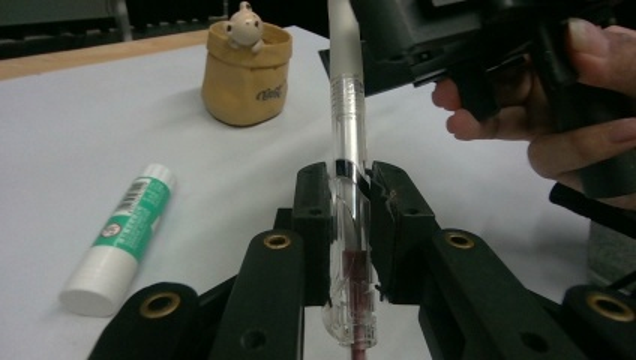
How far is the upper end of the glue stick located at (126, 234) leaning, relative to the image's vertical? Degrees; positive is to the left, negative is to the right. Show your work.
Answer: Ends: upper (163, 166); lower (82, 314)
Result: -29
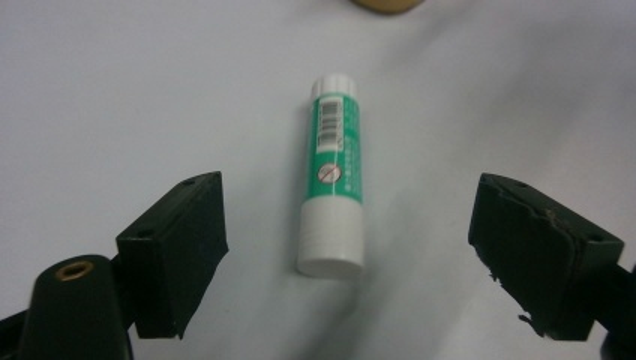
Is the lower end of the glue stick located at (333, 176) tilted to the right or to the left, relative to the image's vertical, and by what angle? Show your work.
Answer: Ends: lower (334, 278); upper (332, 74)
Result: 0 degrees
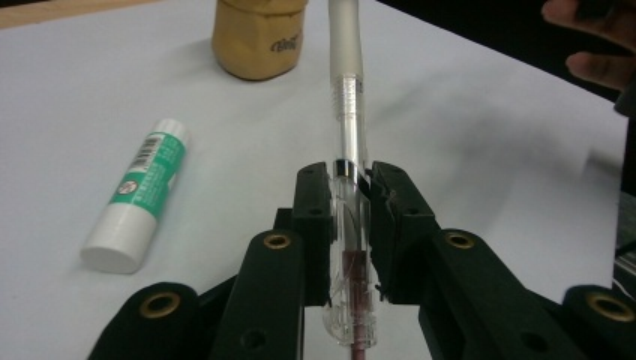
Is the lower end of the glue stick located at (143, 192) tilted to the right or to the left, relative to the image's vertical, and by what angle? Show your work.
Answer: Ends: lower (106, 271); upper (176, 121)
Result: 25 degrees to the left
